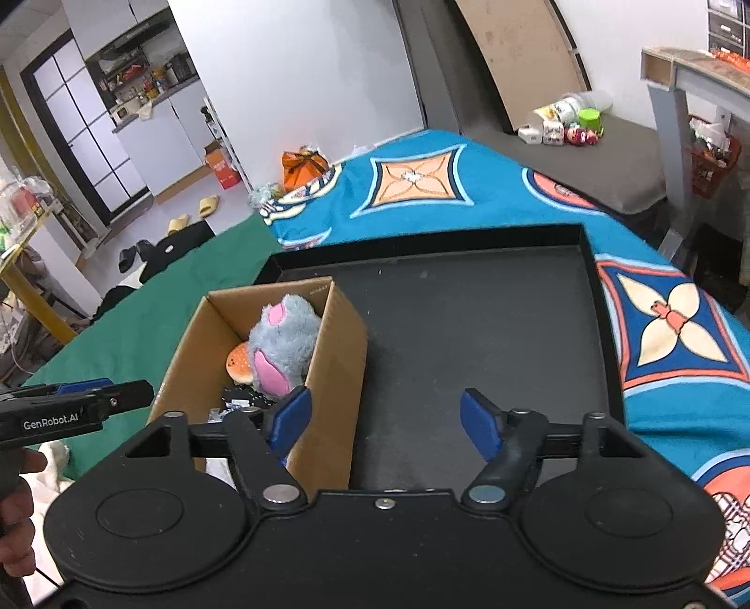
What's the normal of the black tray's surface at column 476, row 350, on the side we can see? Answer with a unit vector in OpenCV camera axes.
(-0.30, -0.62, -0.72)

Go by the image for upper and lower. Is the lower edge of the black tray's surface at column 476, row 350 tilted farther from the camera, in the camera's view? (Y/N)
N

